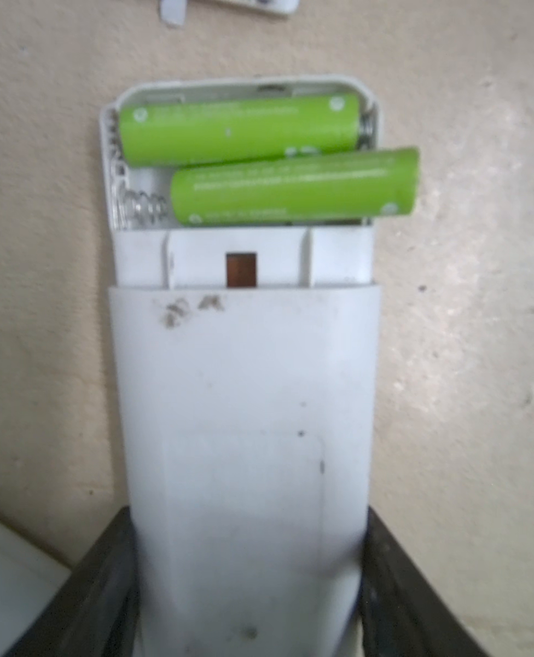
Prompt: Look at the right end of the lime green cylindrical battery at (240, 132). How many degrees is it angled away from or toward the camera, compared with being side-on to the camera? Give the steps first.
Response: Ends: right (360, 120); left (121, 144)
Axis, left to right (right, down, forward): [1.00, -0.06, 0.00]
Result: toward by 2 deg

